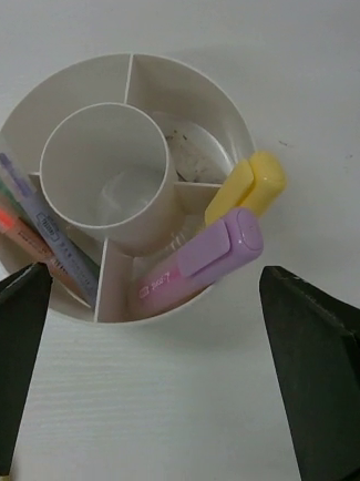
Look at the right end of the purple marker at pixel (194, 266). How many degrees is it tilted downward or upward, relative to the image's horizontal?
35 degrees upward.
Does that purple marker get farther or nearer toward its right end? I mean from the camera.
Nearer.
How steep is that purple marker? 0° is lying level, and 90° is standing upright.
47 degrees.
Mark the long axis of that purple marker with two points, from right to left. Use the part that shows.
(259, 221) and (129, 311)
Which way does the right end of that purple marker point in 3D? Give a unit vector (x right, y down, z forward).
(0.55, -0.44, -0.71)
